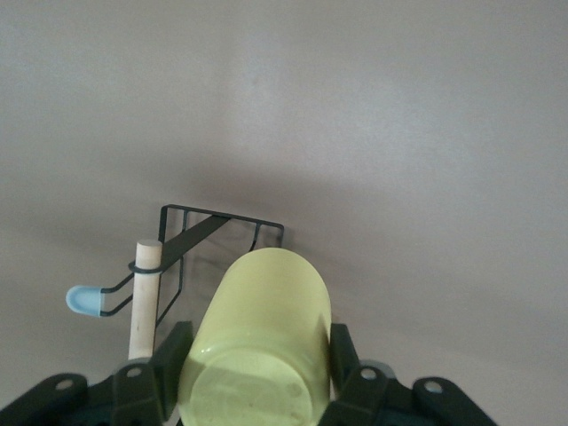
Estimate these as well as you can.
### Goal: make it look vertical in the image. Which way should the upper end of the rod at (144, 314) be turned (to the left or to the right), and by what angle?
Turn it to the left by 6 deg.

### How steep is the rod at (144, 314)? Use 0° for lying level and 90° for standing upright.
11 deg.

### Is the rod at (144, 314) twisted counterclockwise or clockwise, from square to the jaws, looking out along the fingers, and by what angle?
Clockwise by 7 deg.

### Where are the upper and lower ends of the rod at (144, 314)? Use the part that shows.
(148, 272) and (139, 360)

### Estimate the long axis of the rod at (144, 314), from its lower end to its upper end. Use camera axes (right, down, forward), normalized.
(0.11, -0.99, 0.01)

